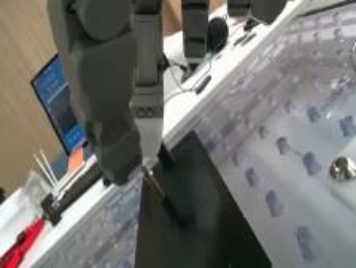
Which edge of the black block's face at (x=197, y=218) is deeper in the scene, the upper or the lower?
Upper.
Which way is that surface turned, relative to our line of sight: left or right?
Left.
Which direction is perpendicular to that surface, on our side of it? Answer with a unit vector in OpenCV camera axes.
(-0.58, -0.77, -0.27)
